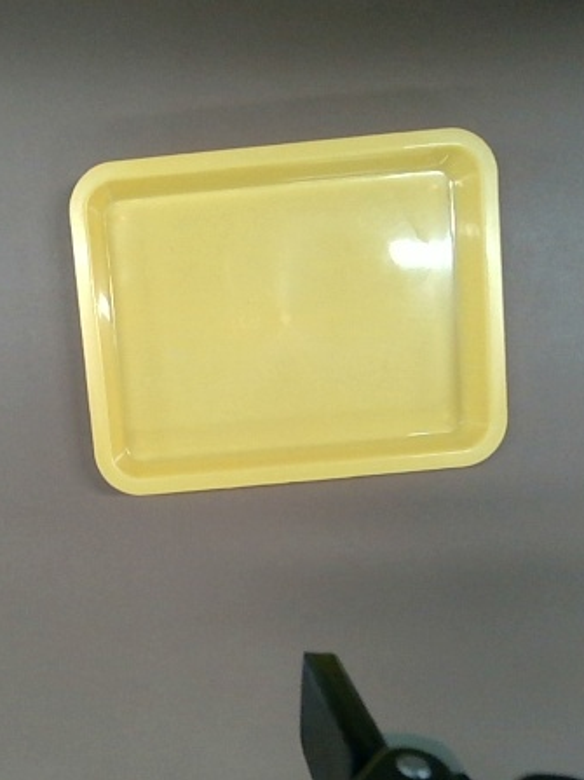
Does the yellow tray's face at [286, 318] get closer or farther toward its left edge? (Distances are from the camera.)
closer
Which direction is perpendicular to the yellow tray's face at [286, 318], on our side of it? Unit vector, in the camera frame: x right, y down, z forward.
[0.17, 0.07, -0.98]
